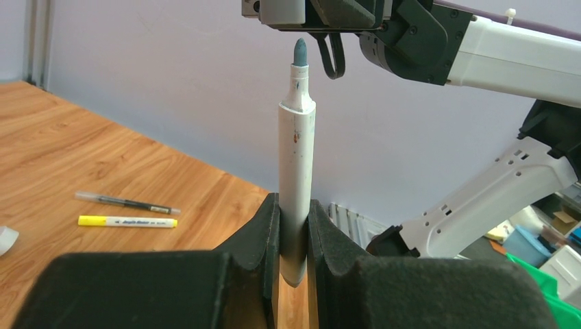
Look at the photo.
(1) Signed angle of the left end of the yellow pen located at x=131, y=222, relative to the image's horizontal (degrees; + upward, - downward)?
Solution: 2
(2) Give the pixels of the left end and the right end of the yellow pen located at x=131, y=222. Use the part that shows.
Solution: x=78, y=220 and x=177, y=223
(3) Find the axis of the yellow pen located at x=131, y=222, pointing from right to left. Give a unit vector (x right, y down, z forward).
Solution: [-0.82, -0.15, -0.55]
